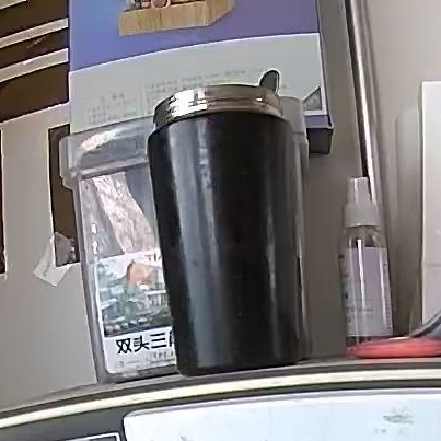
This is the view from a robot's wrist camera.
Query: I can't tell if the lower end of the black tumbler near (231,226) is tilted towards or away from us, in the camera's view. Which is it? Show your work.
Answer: Ends: lower (250,370); upper (214,86)
Axis, upper to lower (right, down, forward): (0.13, 0.98, -0.16)
Result: towards
